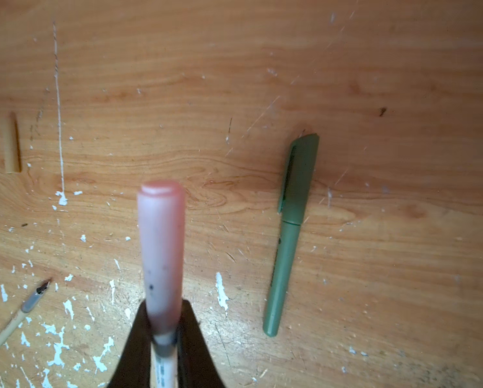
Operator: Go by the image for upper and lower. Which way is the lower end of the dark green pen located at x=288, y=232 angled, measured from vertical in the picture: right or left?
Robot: left
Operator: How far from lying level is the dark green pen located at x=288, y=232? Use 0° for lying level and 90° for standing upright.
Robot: 1 degree
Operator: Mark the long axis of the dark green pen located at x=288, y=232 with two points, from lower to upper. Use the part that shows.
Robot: x=270, y=336 and x=305, y=133
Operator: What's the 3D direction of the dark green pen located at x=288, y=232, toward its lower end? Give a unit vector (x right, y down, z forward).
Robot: [-0.16, 0.99, 0.06]
